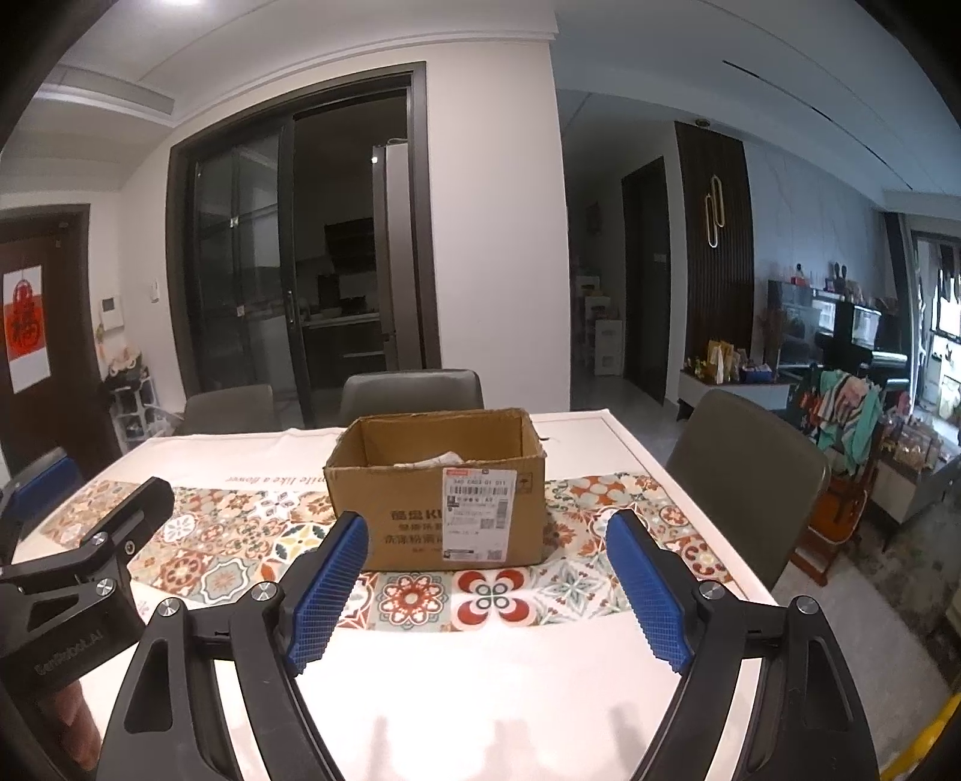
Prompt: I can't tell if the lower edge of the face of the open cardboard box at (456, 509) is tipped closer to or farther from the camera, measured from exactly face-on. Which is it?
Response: Farther

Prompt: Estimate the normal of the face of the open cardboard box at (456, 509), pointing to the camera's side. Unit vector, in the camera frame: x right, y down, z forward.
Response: [0.03, 0.31, -0.95]

